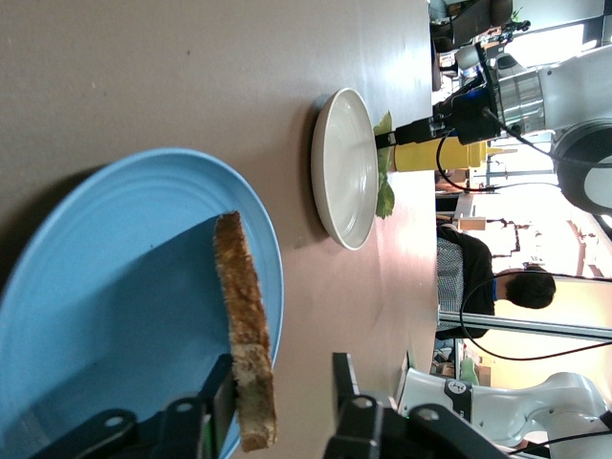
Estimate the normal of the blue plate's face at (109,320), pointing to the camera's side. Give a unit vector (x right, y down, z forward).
(0.91, 0.01, -0.40)
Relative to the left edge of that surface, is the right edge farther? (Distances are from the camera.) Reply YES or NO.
YES
